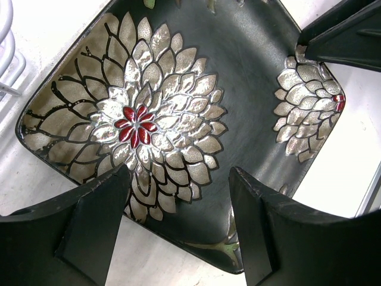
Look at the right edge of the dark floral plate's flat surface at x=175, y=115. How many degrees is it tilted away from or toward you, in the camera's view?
19 degrees away from me

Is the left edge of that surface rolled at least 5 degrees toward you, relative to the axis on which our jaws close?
Yep

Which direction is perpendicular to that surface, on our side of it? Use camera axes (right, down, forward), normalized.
(0.38, 0.07, -0.92)

